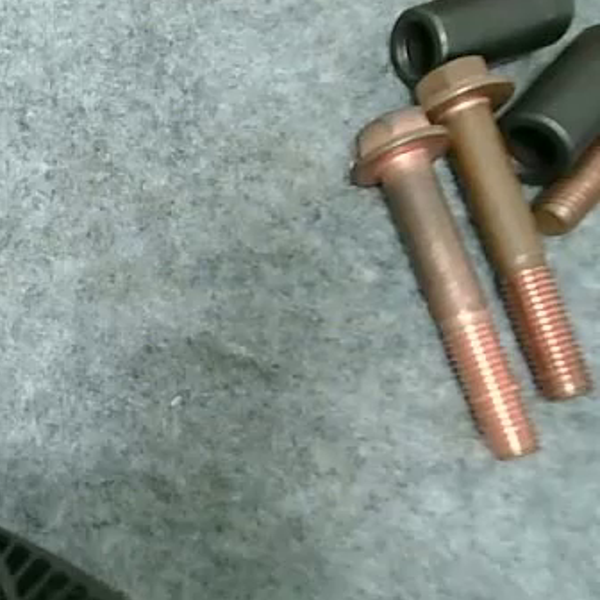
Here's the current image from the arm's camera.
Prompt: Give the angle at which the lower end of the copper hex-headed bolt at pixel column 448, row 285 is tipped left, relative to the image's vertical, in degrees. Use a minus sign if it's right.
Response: -22

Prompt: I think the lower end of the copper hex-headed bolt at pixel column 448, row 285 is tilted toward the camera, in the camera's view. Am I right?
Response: yep

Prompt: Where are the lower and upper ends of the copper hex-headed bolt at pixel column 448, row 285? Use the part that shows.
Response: column 518, row 456 and column 380, row 118

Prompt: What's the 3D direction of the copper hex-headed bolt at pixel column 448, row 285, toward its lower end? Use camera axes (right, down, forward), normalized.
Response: x=0.33, y=0.91, z=-0.24

